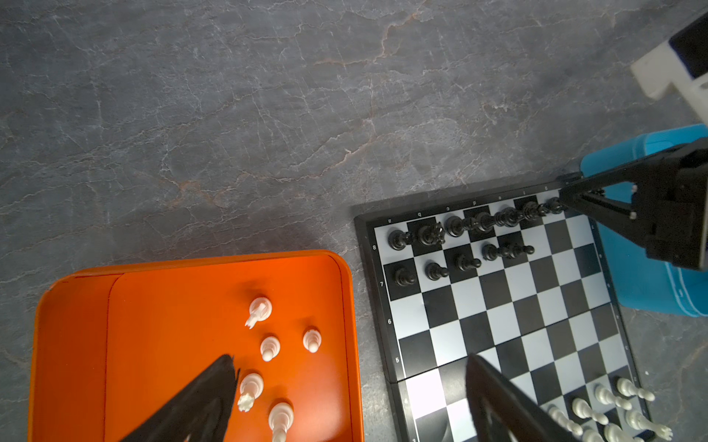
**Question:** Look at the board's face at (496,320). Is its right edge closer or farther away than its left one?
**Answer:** Farther away

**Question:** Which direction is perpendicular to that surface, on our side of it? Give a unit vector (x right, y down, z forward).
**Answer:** (0.22, -0.15, -0.96)

